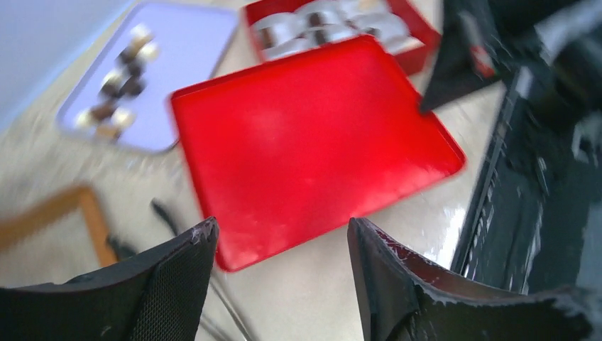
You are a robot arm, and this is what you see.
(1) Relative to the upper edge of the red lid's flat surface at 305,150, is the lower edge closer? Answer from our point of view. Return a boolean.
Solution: true
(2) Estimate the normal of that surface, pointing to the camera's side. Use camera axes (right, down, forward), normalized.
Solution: (0.01, -0.41, -0.91)
